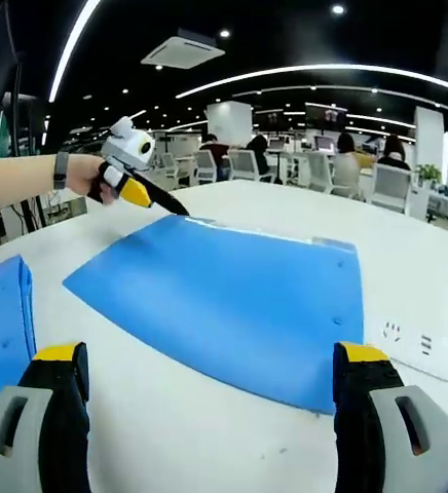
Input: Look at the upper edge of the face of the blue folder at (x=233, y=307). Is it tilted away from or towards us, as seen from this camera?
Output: Away
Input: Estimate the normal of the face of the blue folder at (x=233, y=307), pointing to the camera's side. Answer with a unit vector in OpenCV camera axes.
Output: (-0.05, -0.88, -0.48)
